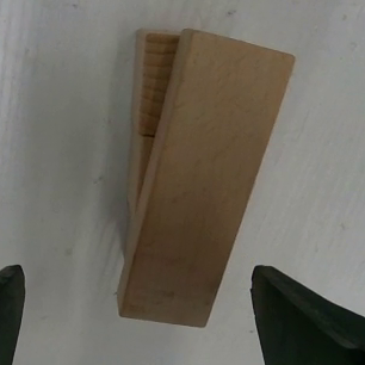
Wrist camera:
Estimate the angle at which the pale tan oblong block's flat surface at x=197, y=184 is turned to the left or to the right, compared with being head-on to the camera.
12 deg right.
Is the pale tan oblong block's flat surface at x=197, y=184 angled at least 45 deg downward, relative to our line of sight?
No.
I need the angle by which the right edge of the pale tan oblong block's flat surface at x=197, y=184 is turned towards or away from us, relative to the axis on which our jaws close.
6 deg away.
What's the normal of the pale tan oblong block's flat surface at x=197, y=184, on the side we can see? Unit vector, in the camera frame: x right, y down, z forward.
[0.17, 0.34, -0.93]
